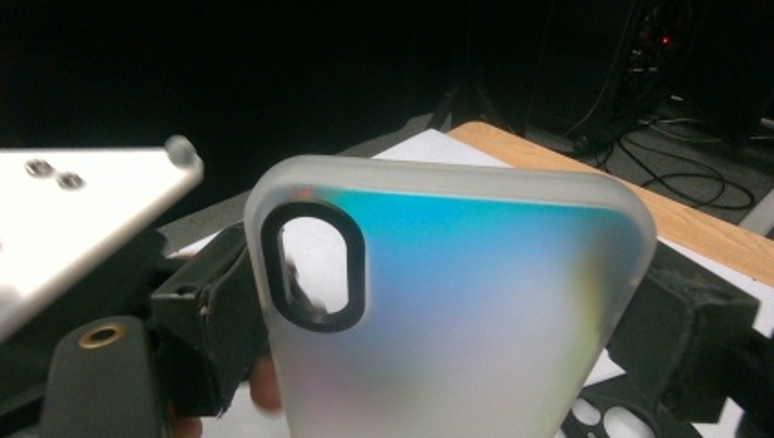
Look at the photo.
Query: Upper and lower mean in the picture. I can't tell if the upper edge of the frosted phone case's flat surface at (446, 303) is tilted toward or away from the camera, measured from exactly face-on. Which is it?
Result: toward the camera
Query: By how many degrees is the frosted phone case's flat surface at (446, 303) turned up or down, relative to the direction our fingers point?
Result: down by 13°
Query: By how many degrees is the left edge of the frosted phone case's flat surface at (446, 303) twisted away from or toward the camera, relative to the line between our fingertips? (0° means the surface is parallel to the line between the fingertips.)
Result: away from the camera by 3°
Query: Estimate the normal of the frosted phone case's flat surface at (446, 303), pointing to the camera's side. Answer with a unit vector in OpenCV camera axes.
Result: x=-0.05, y=0.51, z=-0.86
